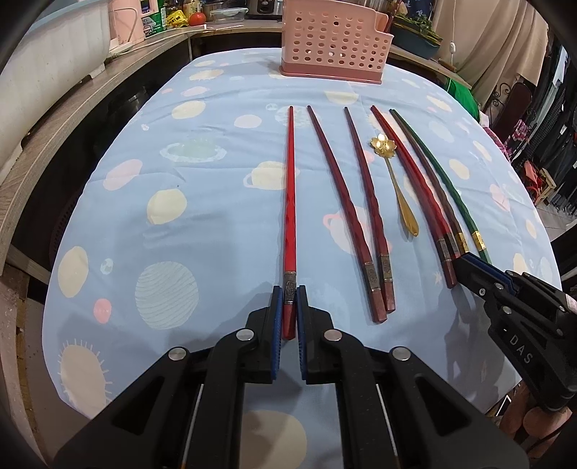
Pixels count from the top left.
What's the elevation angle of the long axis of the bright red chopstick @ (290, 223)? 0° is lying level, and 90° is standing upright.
0°
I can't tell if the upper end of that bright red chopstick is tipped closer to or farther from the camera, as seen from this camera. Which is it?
farther from the camera
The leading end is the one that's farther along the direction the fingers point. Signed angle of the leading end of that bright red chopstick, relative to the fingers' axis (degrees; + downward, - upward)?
-45
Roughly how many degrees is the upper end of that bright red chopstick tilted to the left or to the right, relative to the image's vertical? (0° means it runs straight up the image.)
0°
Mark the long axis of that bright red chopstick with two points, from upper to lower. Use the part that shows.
(291, 106) and (289, 340)
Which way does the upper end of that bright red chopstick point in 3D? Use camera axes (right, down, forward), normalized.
[0.01, -0.87, 0.49]
